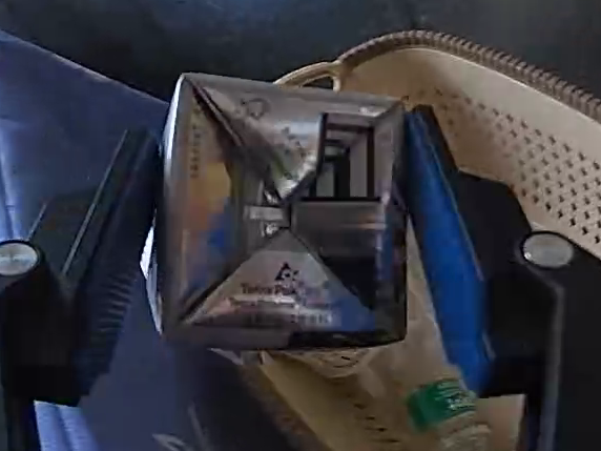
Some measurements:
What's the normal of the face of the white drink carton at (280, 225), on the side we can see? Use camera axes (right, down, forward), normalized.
(0.16, -0.07, -0.99)
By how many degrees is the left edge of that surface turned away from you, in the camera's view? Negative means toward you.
-7
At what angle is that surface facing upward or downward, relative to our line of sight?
upward by 4 degrees
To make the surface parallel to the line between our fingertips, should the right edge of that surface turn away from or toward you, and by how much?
turn it toward me by 7 degrees
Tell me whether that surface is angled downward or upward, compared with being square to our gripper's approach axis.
upward
